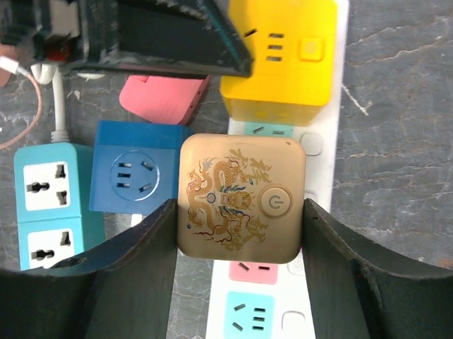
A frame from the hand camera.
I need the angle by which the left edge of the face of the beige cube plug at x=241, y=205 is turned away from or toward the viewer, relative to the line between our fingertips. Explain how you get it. Normal (right, down, forward): x=-0.11, y=-0.03, z=-0.99
Line between the fingertips: x=1.00, y=0.00, z=-0.06
Result: 3° away
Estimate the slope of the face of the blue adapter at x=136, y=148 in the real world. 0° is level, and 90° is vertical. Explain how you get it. Normal (right, down, forward): x=-0.10, y=-0.05, z=-0.99
Up: x=-0.09, y=-0.05, z=-0.99
Result: 0°
